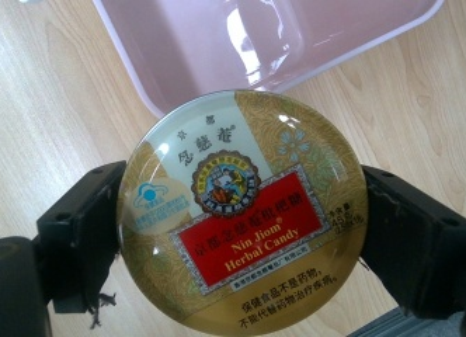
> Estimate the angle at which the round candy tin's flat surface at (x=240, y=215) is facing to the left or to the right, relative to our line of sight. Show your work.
Normal (right, down, forward): [0.14, 0.13, -0.98]
Result: 10° to the right.
